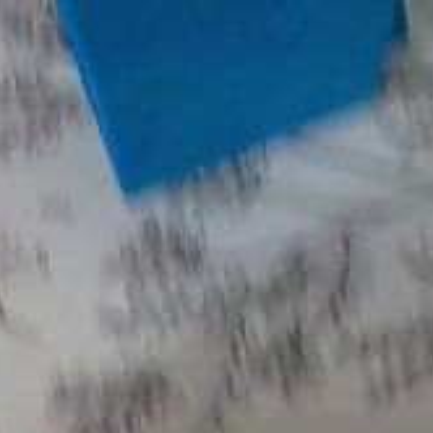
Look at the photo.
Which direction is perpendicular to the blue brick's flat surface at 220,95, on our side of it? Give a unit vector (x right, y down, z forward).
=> (0.33, 0.85, -0.42)
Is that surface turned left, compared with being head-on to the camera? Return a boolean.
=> False
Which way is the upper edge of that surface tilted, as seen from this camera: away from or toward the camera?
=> Toward.
